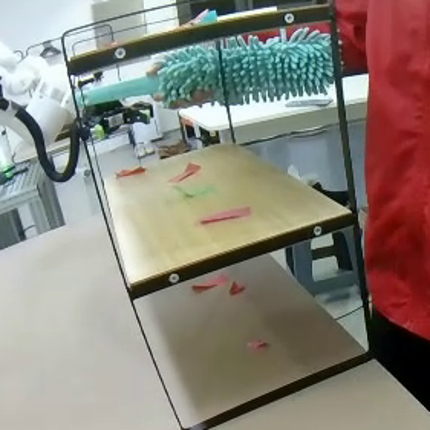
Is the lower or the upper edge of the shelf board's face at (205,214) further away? the upper edge
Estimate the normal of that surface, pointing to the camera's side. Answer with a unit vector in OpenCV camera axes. [-0.22, -0.92, -0.33]
